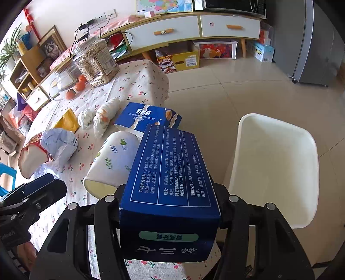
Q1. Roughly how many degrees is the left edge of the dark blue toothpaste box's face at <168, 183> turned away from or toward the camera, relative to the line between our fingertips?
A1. toward the camera by 7°

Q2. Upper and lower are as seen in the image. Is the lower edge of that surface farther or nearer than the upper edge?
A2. nearer

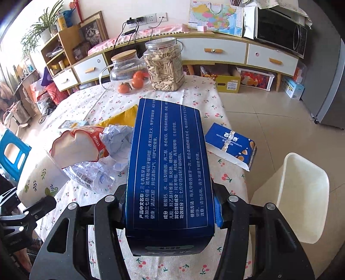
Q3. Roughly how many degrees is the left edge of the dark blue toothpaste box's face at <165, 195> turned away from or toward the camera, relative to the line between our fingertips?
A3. toward the camera by 7°

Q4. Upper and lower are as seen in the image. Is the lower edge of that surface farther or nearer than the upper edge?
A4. nearer

